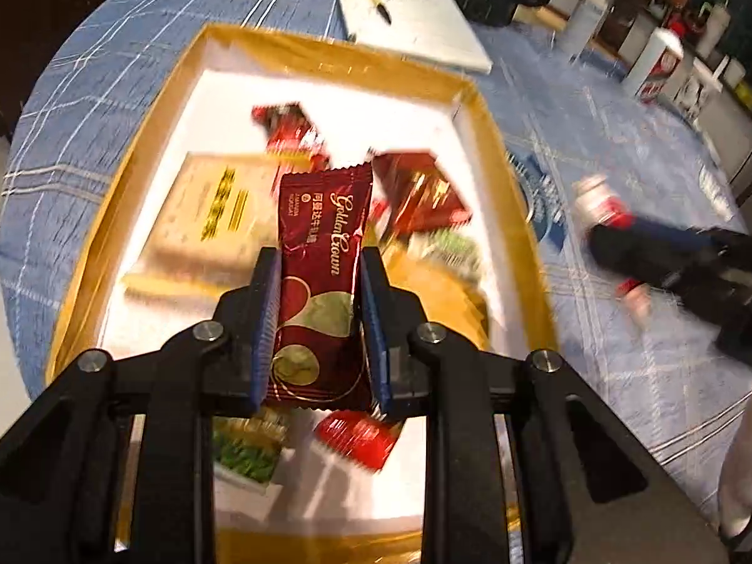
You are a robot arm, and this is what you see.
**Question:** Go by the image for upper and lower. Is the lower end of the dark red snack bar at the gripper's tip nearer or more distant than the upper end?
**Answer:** nearer

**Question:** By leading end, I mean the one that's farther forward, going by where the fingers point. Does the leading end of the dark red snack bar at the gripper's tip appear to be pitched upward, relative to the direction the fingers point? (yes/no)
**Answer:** yes

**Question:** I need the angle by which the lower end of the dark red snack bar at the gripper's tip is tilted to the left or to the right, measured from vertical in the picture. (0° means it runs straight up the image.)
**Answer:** to the right by 1°

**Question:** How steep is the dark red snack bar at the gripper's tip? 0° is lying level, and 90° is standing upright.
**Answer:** 6°

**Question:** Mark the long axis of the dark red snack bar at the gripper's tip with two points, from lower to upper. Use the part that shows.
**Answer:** <321, 411> and <318, 163>

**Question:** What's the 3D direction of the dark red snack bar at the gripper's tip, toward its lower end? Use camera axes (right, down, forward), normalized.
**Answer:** [0.08, 0.95, -0.32]

